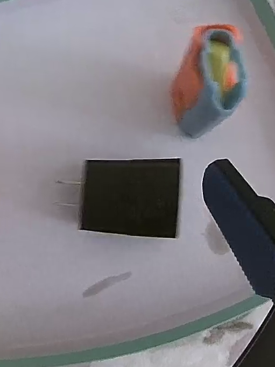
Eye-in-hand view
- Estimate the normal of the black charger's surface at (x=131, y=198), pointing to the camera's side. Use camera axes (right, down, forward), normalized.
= x=-0.01, y=-0.03, z=-1.00
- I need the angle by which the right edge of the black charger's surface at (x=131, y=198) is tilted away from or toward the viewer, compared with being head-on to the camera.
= 1° toward
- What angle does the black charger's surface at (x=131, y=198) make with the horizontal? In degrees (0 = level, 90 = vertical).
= 6°
